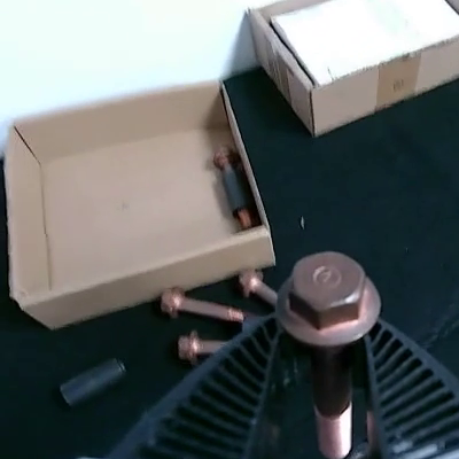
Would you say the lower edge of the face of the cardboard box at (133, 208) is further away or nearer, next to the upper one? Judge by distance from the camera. nearer
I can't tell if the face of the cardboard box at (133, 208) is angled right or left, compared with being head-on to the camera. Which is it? left
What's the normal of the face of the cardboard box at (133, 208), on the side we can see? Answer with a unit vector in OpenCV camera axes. x=-0.18, y=-0.53, z=-0.83
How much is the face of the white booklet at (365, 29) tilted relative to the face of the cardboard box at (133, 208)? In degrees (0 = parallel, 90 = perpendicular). 2°
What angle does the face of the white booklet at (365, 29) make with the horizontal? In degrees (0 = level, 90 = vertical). 1°
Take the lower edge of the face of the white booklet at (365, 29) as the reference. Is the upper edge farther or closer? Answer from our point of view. farther
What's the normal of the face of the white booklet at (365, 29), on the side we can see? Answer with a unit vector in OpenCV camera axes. x=-0.17, y=-0.56, z=-0.81
